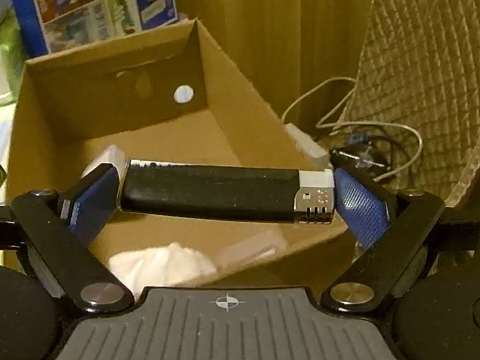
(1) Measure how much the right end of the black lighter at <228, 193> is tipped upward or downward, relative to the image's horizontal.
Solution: down by 4 deg
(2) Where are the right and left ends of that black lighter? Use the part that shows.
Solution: <337, 199> and <120, 182>
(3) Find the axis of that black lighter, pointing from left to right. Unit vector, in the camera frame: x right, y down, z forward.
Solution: x=1.00, y=0.08, z=0.01
